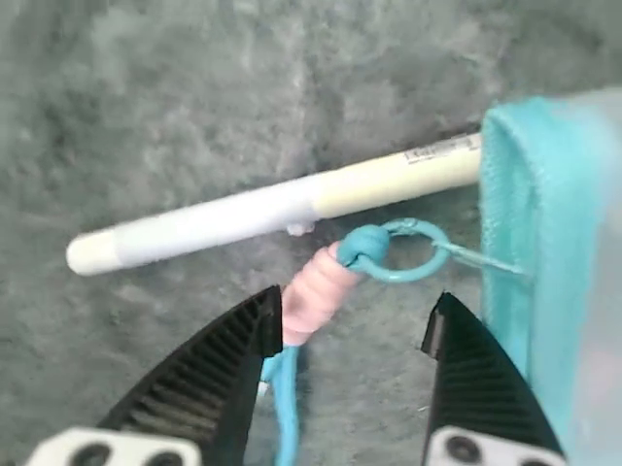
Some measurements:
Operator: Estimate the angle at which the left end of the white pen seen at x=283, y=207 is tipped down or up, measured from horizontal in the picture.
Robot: Down by 15°
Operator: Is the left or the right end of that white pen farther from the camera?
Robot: The left end
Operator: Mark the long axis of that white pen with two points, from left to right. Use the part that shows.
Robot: x=67, y=263 and x=484, y=154
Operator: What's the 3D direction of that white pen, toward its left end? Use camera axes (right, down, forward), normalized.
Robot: (-0.96, 0.24, 0.17)
